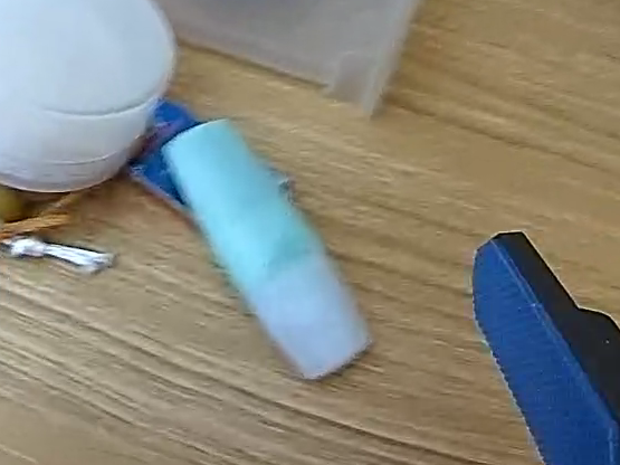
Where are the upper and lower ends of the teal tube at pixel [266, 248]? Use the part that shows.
[192, 126] and [341, 368]

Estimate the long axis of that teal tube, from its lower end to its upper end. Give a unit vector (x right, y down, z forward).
(-0.53, -0.84, 0.13)

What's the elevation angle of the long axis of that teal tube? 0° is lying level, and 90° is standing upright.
10°

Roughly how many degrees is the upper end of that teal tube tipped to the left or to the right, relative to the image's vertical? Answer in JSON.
{"direction": "left", "degrees": 32}

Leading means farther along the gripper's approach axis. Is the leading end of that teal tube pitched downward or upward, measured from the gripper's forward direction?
Up

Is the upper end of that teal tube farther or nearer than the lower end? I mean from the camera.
Farther

